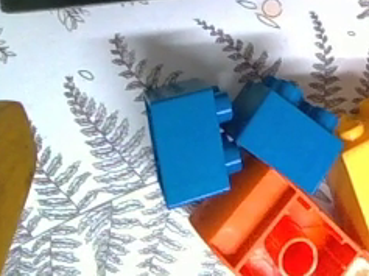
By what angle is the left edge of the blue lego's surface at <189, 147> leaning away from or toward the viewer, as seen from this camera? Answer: 7° toward
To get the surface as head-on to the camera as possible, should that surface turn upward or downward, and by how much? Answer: turn it 11° up
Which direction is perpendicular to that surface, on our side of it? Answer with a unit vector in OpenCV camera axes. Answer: [0.11, 0.18, -0.98]
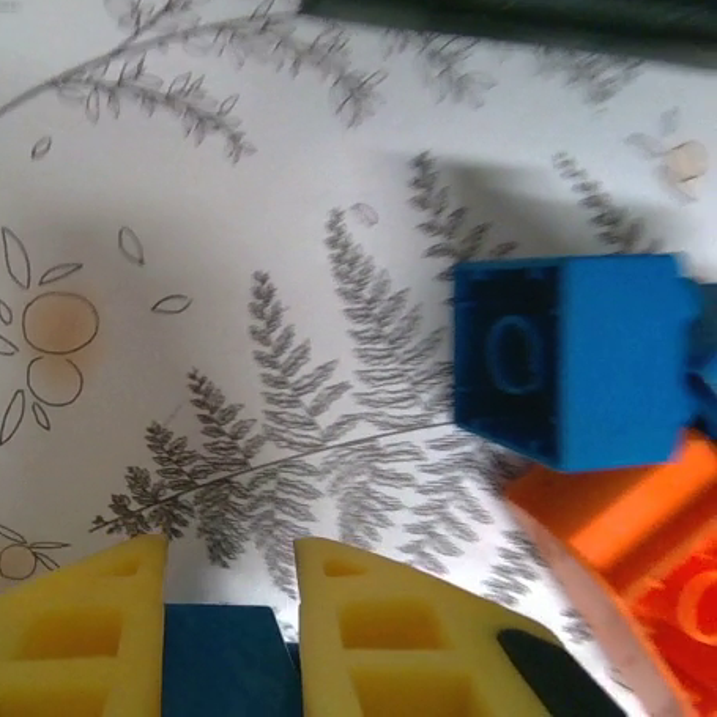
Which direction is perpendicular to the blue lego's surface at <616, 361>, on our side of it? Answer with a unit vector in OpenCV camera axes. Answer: [0.33, 0.11, -0.94]
